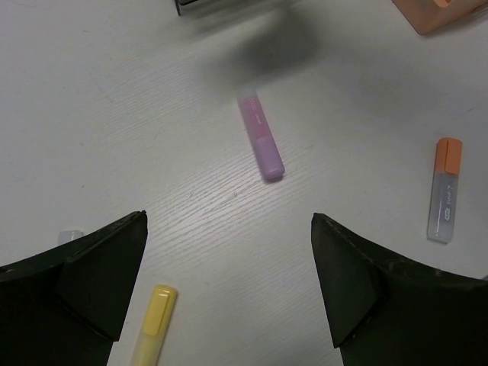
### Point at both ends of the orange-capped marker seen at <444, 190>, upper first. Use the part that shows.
<449, 138> and <439, 241>

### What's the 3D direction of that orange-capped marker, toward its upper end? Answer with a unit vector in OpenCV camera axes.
(0.22, -0.95, 0.21)

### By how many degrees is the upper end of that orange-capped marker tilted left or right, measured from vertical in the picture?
right by 5°

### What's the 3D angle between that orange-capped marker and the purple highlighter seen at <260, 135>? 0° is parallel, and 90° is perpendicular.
30°

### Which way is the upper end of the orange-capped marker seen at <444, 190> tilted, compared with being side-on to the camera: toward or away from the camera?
away

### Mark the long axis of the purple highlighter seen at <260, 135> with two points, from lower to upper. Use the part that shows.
<275, 179> and <244, 89>

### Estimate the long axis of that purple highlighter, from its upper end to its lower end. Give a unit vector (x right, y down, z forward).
(0.28, 0.91, -0.31)

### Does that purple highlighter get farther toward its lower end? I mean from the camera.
no

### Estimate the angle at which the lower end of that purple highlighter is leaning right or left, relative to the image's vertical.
right by 19°

